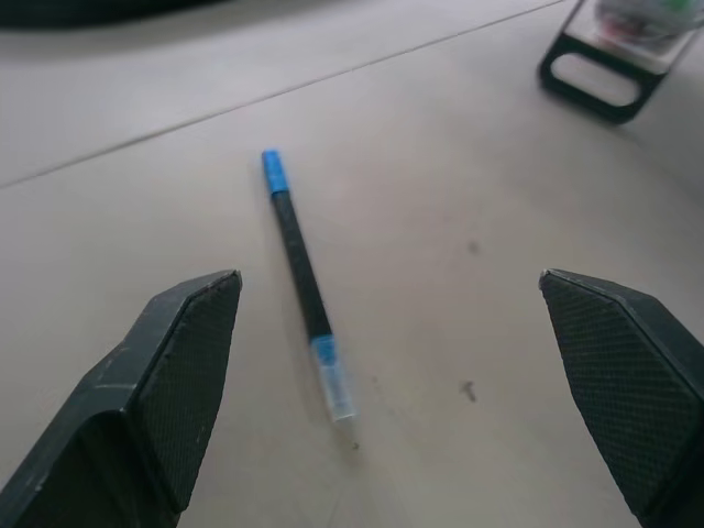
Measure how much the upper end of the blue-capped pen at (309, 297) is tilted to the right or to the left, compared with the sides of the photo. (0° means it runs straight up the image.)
Left by 16°.
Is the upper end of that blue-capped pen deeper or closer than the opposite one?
Deeper.
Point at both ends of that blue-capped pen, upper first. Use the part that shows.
(268, 150) and (353, 448)
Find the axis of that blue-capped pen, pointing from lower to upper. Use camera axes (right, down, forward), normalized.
[-0.29, -0.82, 0.50]
